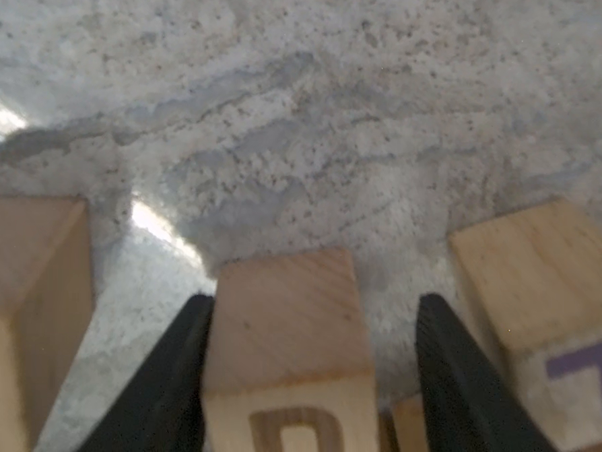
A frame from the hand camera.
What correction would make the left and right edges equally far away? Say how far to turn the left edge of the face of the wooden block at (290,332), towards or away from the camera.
Turn it 5 degrees towards the camera.

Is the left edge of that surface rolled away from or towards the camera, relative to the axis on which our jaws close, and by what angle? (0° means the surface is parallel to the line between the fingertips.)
2 degrees away from the camera.

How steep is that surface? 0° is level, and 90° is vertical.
90 degrees.

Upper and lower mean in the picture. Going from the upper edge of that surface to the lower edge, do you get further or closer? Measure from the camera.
Closer.

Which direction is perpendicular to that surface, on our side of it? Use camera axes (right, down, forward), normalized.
(-0.05, -0.81, -0.59)

